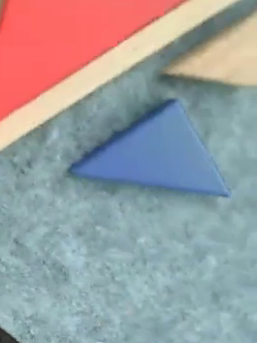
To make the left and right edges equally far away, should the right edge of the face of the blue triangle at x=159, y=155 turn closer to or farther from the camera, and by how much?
Turn it 24 deg closer to the camera.
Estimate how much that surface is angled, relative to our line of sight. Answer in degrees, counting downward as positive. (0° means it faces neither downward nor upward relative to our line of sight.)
13
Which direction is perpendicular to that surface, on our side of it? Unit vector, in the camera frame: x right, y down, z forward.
[0.35, 0.23, -0.91]
